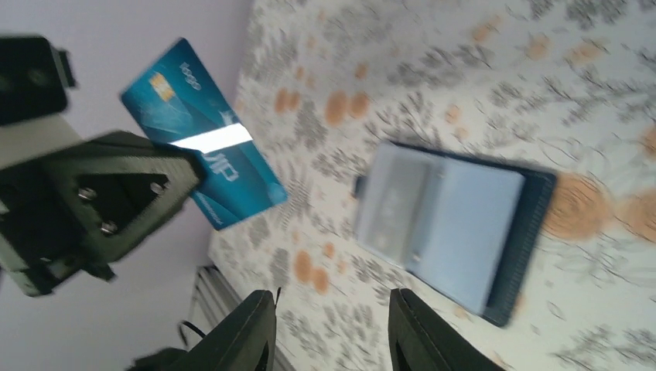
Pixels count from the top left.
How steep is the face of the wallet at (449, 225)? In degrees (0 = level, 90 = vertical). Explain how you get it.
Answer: Normal (right, down, forward): [-0.72, -0.07, -0.68]
Up: [-0.80, -0.11, -0.59]
Result: 7 degrees
